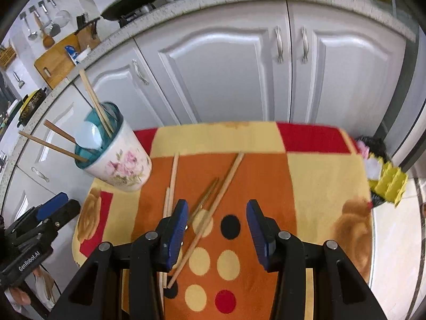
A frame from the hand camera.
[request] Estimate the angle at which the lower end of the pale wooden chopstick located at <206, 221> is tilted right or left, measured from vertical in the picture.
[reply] left by 29°
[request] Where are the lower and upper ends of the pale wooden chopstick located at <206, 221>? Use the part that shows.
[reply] <168, 288> and <242, 152>
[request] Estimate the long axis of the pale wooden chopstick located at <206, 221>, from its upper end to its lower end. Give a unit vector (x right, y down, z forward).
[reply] x=-0.46, y=0.80, z=-0.38
